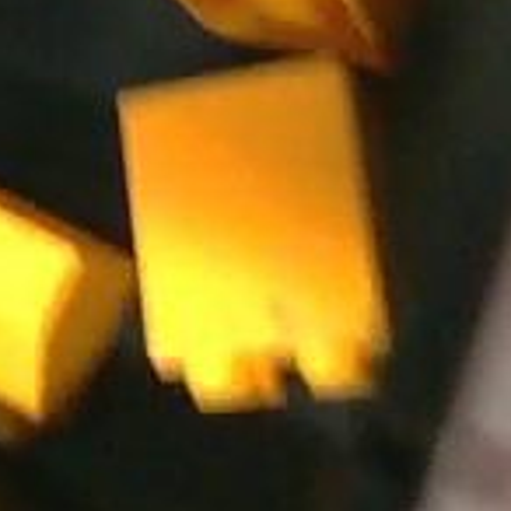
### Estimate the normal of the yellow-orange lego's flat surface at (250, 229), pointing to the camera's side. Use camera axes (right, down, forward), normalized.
x=-0.18, y=-0.08, z=-0.98

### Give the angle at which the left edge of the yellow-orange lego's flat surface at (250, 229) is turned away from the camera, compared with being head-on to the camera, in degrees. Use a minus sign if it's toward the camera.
11

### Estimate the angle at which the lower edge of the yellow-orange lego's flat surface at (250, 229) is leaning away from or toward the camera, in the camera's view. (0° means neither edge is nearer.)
6° toward the camera.

